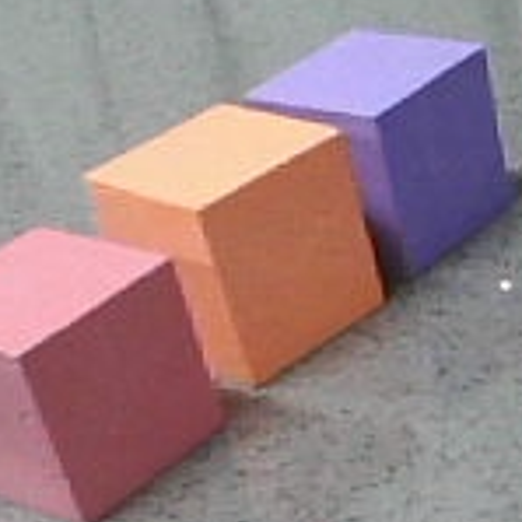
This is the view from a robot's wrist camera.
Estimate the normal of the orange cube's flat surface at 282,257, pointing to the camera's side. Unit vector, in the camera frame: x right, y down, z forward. [0.61, 0.16, -0.77]
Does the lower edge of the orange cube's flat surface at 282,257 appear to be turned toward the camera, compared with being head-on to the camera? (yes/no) no
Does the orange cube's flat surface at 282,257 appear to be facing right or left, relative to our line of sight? right
